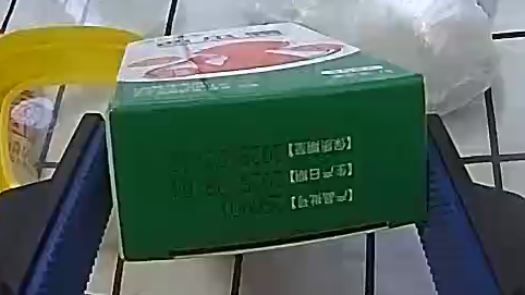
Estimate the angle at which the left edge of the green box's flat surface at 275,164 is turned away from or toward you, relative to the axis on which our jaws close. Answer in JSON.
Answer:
{"direction": "toward", "degrees": 7}
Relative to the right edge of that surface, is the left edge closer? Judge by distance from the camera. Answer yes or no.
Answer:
yes
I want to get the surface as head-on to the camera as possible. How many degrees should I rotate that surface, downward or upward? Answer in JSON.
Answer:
{"turn": "up", "degrees": 10}
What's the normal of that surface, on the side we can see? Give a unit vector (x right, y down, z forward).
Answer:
x=0.13, y=0.14, z=-0.98
